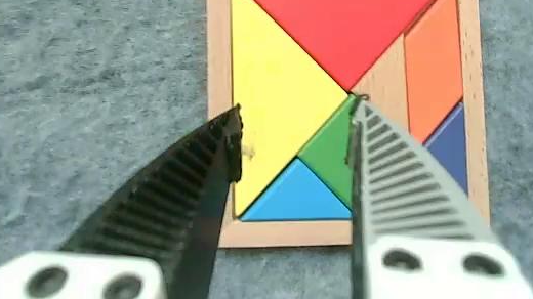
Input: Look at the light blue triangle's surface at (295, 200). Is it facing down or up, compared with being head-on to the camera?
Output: Down.
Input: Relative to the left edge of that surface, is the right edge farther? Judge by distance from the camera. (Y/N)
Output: Y
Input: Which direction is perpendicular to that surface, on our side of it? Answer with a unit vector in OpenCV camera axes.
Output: (0.12, 0.07, -0.99)
